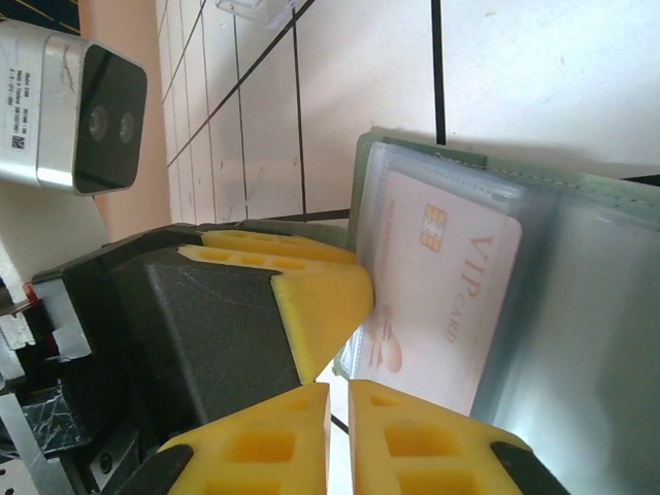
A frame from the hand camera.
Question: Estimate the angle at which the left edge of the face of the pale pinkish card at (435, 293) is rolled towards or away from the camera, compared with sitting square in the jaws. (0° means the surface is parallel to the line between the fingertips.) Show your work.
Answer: Normal (right, down, forward): (-0.87, 0.07, -0.48)
Line between the fingertips: (1.00, -0.02, -0.01)
Result: 60° away

